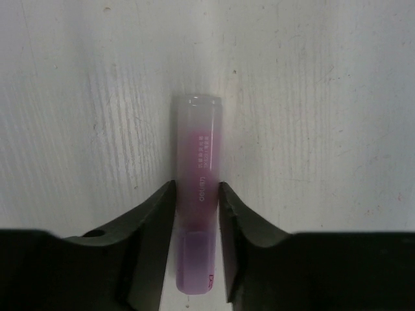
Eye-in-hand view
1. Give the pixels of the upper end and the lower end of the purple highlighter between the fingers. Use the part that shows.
[201, 95] and [193, 294]
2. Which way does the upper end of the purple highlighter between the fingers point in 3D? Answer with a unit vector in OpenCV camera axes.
(0.05, -0.98, -0.17)
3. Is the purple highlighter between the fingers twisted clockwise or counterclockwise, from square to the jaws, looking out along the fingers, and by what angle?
Clockwise by 3 degrees
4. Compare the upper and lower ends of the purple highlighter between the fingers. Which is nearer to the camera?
The upper end
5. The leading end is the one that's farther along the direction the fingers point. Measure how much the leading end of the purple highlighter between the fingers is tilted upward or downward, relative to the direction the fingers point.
Upward by 50 degrees
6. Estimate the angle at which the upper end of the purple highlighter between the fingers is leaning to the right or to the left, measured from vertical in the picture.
To the right by 2 degrees
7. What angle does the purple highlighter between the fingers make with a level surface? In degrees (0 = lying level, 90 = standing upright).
3 degrees
